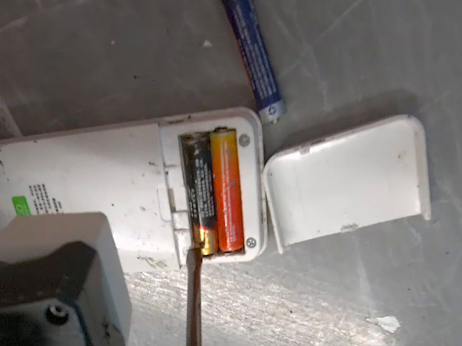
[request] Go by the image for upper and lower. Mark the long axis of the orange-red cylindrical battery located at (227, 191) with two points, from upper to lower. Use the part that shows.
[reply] (223, 127) and (231, 252)
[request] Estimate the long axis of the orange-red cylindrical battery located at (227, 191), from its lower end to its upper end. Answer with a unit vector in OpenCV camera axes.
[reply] x=-0.08, y=-0.97, z=-0.21
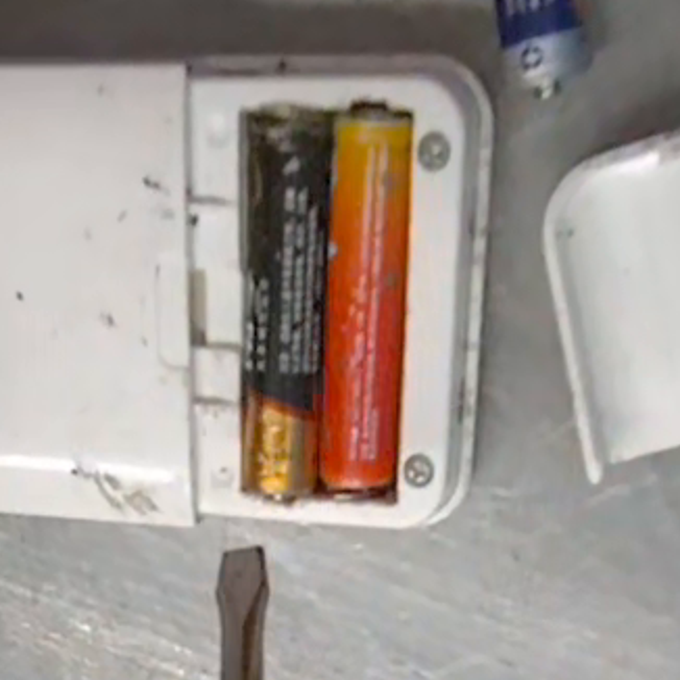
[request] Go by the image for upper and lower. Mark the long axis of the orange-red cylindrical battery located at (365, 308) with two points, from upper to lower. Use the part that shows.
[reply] (375, 105) and (355, 496)
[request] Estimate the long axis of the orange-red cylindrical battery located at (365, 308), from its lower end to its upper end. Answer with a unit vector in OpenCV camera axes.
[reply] x=0.04, y=-0.98, z=-0.17
